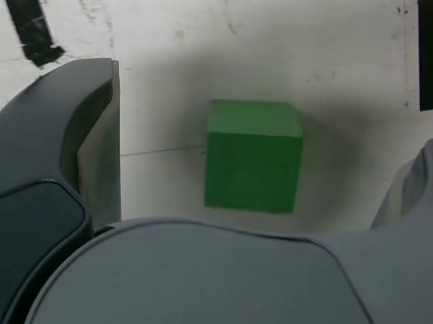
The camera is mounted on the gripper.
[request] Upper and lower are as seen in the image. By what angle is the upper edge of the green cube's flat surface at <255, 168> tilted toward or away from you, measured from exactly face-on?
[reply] toward me by 30°
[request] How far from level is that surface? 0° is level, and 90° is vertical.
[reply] 1°
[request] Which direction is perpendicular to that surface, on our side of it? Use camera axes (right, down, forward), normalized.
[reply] [0.00, 0.49, -0.87]
